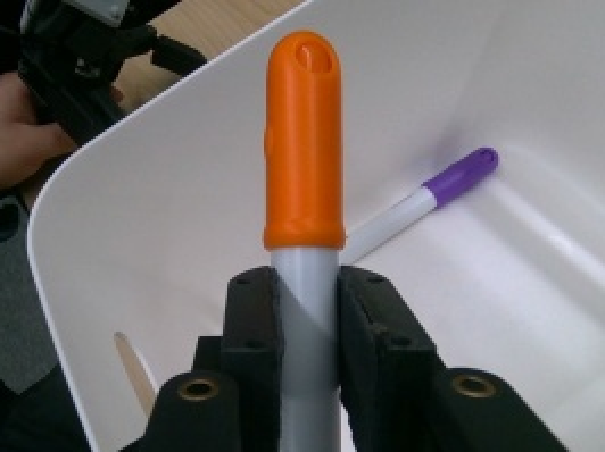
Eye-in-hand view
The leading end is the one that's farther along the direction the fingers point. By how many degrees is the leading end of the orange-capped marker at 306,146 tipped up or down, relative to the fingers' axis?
Up by 70 degrees.
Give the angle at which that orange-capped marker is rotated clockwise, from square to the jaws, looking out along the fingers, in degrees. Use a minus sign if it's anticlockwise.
3
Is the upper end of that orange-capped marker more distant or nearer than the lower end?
More distant.
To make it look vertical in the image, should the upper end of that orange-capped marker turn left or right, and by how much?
Turn it left by 3 degrees.
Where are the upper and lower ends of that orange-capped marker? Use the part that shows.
312,32 and 300,249
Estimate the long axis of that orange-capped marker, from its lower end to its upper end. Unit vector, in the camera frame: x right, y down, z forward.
x=0.05, y=-0.99, z=0.13
